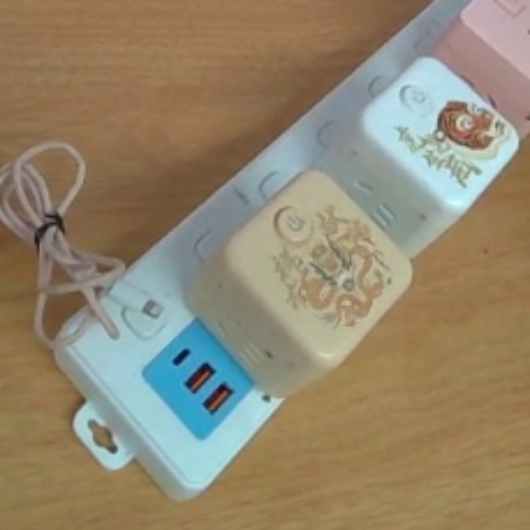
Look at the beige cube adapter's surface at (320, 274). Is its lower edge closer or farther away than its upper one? closer
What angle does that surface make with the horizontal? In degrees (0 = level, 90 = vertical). 2 degrees
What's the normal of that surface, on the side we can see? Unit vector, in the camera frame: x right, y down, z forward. x=0.30, y=-0.32, z=-0.90
